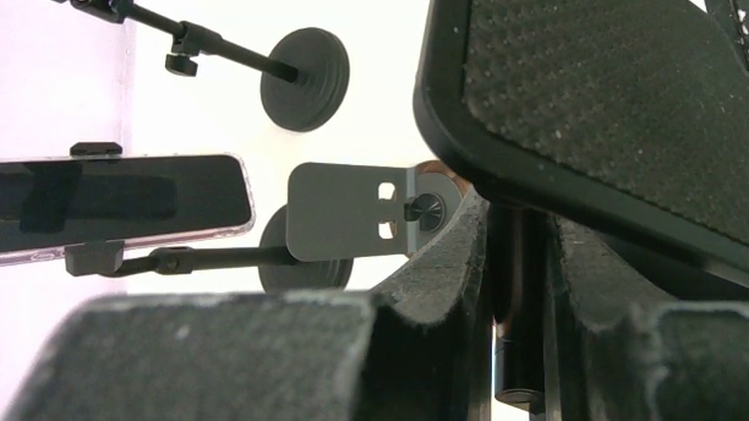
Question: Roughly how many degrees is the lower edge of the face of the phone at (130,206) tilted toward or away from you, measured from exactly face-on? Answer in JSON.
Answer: {"direction": "toward", "degrees": 36}

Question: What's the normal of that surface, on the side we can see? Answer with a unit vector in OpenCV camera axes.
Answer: x=0.30, y=-0.58, z=-0.75

